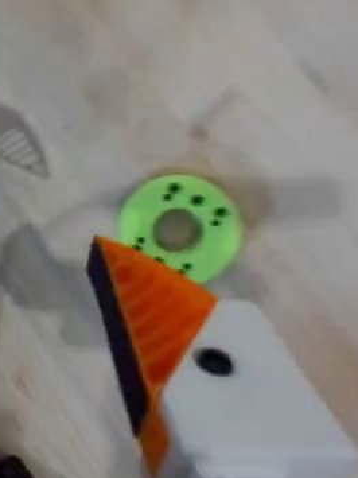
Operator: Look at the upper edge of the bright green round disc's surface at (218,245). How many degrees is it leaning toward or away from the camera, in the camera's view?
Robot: toward by 6 deg
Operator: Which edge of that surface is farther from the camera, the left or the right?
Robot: right
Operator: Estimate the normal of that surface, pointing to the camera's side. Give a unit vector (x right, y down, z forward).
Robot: (0.09, 0.09, -0.99)
